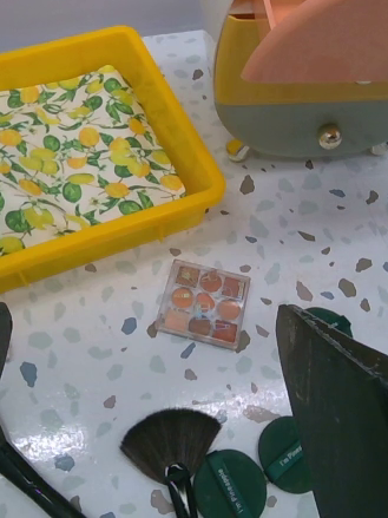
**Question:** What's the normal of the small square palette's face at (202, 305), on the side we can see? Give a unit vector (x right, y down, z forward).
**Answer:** x=0.05, y=-0.43, z=-0.90

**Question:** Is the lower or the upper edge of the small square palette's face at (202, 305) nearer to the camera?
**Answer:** the lower edge

